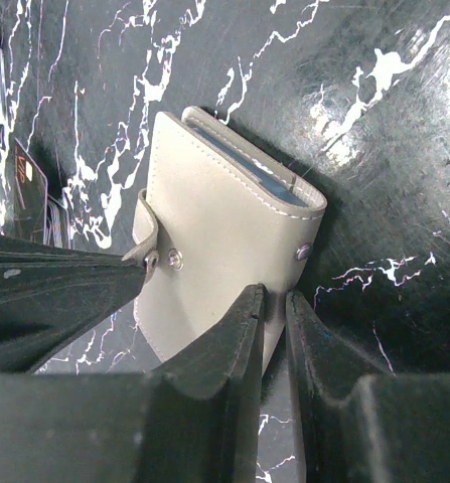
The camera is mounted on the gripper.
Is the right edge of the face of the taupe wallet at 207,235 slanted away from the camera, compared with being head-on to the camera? no
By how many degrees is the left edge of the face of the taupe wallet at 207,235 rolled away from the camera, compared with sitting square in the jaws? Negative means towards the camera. 42
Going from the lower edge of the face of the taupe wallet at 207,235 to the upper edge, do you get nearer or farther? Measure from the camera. nearer
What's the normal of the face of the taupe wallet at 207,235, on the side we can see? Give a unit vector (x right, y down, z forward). x=-0.76, y=0.23, z=-0.61
